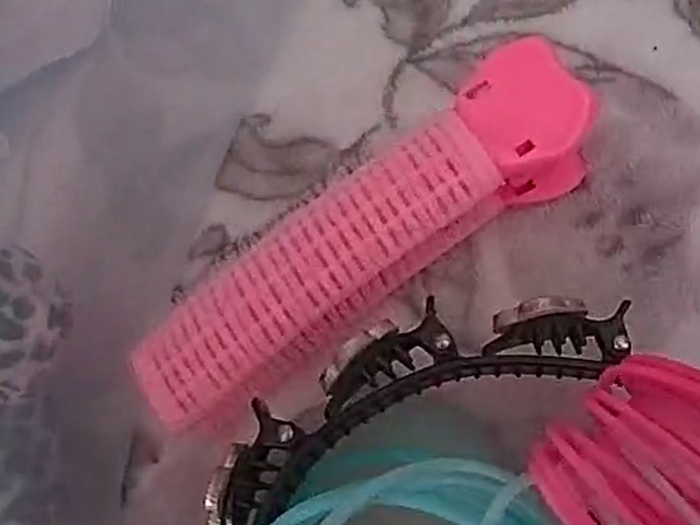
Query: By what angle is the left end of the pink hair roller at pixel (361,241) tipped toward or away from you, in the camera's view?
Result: toward by 3°
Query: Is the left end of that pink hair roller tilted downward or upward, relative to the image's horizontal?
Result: down
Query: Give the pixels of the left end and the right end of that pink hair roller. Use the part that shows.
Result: (151,411) and (590,91)
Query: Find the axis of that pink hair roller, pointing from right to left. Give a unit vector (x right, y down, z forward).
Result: (-0.82, 0.57, -0.01)
